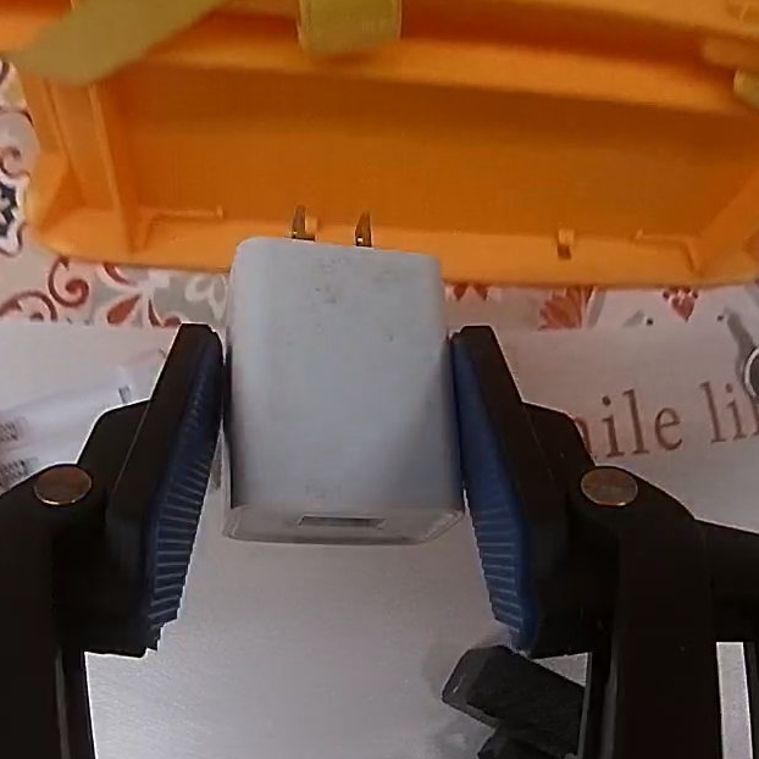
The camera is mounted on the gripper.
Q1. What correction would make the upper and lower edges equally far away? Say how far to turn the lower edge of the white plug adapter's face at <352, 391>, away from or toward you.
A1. turn it away from me by 4°

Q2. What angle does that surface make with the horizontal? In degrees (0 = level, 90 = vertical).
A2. 13°

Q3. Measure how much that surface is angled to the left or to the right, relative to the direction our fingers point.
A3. right by 8°

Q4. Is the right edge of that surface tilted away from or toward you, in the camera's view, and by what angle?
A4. away by 8°

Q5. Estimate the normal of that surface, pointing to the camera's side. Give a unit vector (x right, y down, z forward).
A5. [0.18, -0.09, -0.98]

